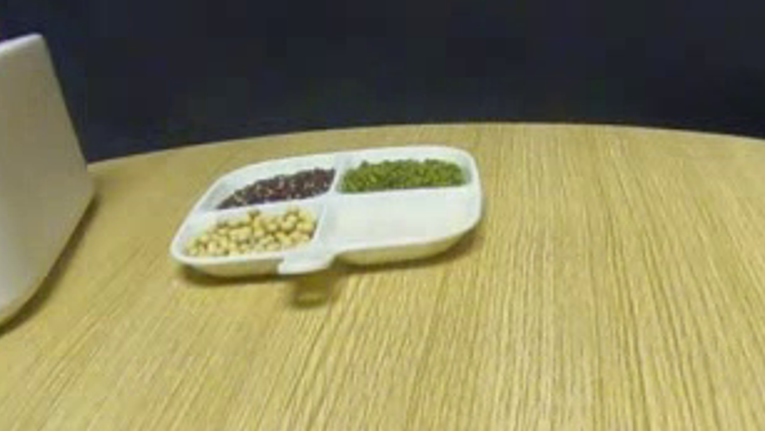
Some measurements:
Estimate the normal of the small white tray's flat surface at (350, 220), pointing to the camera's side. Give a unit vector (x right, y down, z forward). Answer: x=-0.12, y=-0.91, z=-0.39
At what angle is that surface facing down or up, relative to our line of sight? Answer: 67° up
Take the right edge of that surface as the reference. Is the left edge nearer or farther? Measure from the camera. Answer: farther
